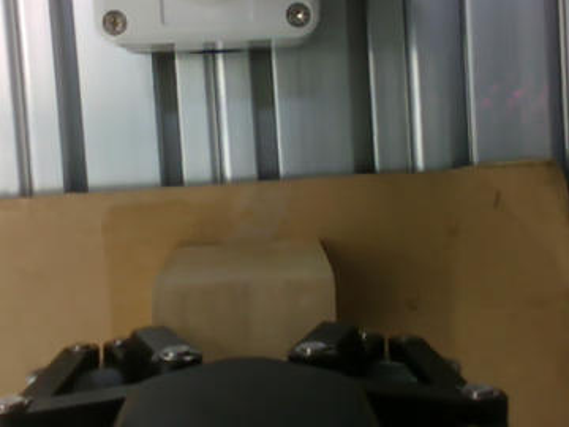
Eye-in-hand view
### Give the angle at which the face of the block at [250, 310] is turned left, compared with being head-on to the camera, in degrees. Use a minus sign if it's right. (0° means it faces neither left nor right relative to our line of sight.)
5

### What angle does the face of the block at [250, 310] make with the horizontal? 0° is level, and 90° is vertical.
6 degrees

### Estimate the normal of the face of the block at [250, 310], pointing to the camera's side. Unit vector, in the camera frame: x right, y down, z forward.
[-0.04, 0.06, -1.00]

